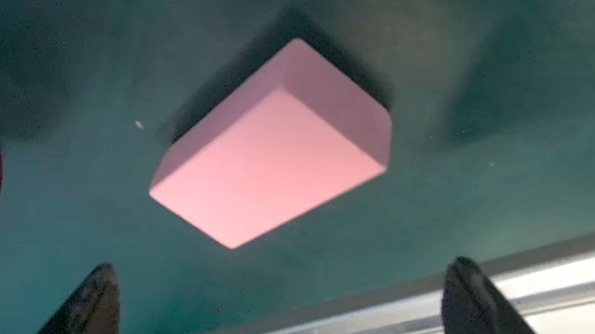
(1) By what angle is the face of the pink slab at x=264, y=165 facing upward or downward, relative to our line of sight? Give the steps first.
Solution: Normal (right, down, forward): (-0.20, 0.78, -0.59)
Result: downward by 53 degrees
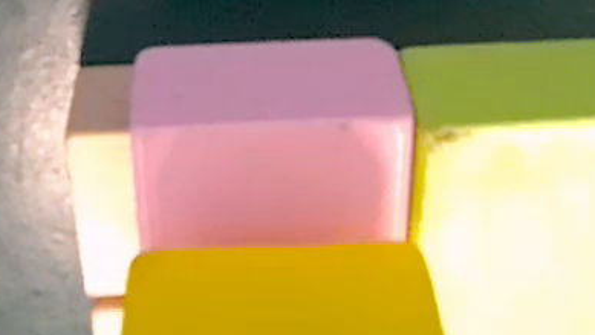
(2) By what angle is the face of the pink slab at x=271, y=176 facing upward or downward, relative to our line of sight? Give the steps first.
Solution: Normal (right, down, forward): (0.08, 0.47, -0.88)
Result: downward by 28 degrees
